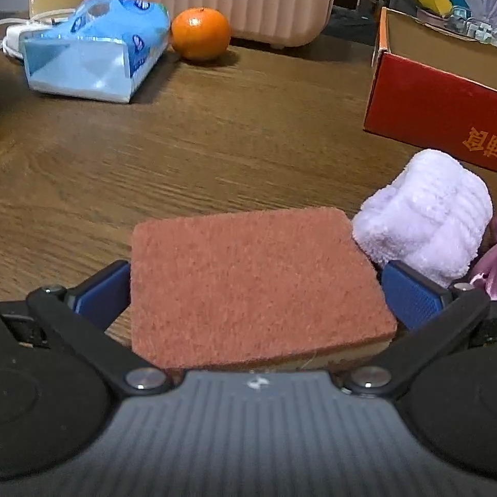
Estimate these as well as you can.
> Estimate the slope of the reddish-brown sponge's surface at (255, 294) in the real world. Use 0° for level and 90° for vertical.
3°.
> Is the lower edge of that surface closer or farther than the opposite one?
Closer.
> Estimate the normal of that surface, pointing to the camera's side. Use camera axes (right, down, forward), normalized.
x=0.09, y=-0.70, z=-0.71
